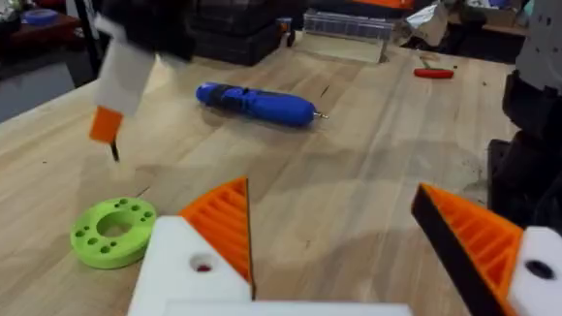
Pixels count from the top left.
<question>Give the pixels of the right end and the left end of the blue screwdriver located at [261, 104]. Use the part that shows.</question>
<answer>[326, 119] and [196, 90]</answer>
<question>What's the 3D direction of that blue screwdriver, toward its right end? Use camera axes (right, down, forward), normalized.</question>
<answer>(0.92, 0.26, -0.30)</answer>
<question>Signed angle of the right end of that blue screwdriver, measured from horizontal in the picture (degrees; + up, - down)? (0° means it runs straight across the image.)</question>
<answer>-13</answer>
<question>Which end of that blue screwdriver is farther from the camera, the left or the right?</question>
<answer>Left.</answer>
